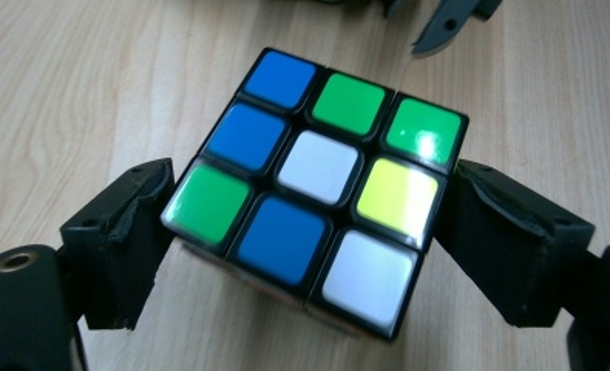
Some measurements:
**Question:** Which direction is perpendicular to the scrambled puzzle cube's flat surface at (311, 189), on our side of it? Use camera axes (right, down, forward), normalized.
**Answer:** (0.03, -0.34, -0.94)

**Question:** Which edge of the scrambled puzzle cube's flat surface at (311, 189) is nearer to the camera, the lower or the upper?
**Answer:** the lower edge

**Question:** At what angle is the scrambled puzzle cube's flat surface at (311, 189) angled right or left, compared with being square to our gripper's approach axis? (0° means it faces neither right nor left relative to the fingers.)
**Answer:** 3 deg left

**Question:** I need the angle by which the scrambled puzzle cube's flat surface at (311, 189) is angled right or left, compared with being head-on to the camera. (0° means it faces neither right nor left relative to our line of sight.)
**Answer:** 3 deg right

